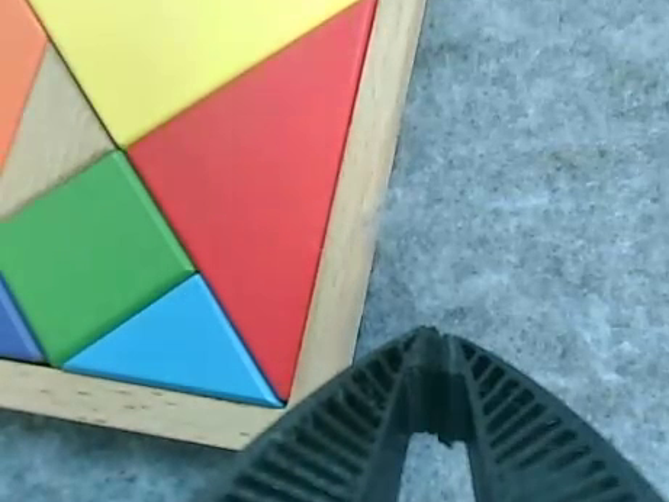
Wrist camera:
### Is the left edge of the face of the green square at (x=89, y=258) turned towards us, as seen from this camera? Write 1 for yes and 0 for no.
0

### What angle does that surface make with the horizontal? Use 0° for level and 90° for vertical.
1 degree

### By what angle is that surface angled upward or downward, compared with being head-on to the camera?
Up by 13 degrees

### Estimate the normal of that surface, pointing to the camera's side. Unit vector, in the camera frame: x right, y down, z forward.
x=-0.24, y=-0.20, z=-0.95

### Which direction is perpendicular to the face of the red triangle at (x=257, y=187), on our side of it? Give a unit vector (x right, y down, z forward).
x=-0.22, y=-0.20, z=-0.96

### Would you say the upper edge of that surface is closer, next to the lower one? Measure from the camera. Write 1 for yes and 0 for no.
0

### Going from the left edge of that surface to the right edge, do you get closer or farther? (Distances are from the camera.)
Closer

